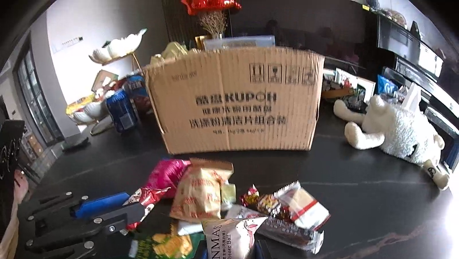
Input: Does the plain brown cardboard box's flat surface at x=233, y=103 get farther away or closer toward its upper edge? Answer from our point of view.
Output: Closer.
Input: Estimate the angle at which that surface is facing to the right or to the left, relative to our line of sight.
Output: 2° to the left.
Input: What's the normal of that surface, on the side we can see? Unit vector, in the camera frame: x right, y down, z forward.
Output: (-0.06, 0.50, -0.87)
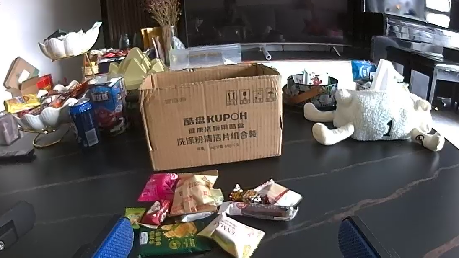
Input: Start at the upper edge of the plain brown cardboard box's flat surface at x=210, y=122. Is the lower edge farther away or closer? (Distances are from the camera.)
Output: Farther away.
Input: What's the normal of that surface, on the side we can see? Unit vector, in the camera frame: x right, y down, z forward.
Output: (0.14, 0.40, -0.91)
